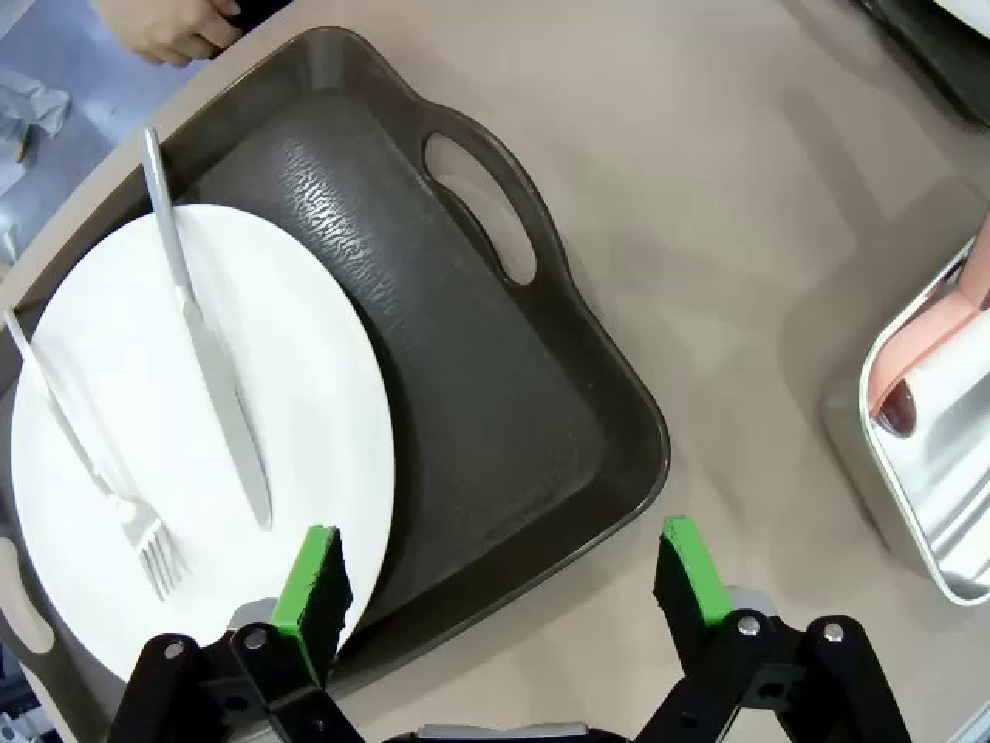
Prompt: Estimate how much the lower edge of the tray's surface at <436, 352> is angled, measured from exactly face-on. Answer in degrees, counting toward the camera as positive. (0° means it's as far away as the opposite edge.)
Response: 8

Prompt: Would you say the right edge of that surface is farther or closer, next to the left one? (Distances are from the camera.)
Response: closer

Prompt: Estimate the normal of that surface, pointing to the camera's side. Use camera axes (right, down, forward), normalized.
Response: x=-0.12, y=-0.10, z=-0.99

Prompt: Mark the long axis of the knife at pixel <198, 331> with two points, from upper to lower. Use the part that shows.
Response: <144, 128> and <276, 526>

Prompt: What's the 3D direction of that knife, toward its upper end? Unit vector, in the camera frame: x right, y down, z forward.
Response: x=-0.39, y=-0.92, z=0.00

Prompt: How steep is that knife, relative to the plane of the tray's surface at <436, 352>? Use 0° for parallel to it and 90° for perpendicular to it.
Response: 8°

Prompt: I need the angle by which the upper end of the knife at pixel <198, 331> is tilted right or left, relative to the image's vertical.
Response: 18° left

